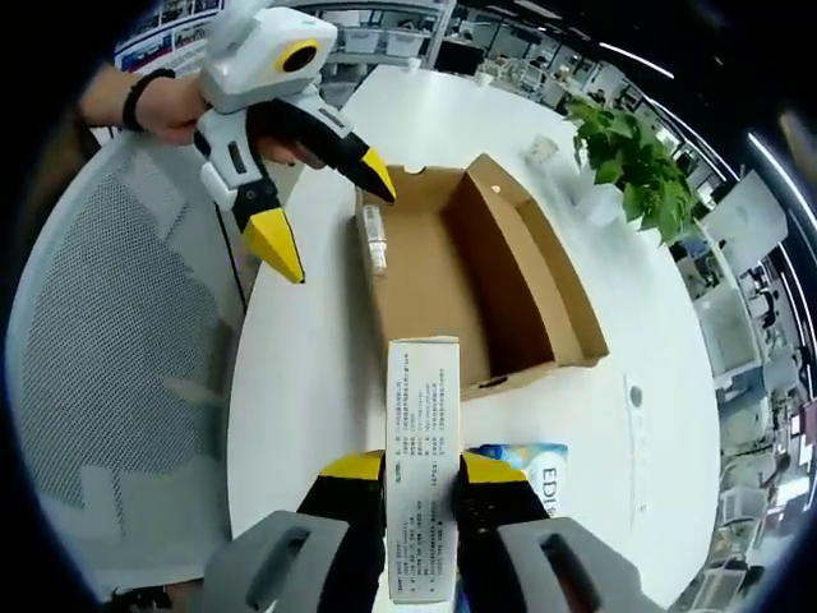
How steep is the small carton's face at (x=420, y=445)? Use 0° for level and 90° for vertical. 12°
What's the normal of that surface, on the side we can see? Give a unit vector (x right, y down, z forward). x=-0.02, y=-0.41, z=-0.91
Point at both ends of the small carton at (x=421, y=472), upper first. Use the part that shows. (x=425, y=337) and (x=416, y=603)
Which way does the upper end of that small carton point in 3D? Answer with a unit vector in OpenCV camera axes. x=0.05, y=-0.91, z=0.41
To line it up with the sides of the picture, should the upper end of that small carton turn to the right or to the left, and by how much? turn it 2° to the left
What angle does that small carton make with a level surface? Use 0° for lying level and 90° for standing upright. 5°
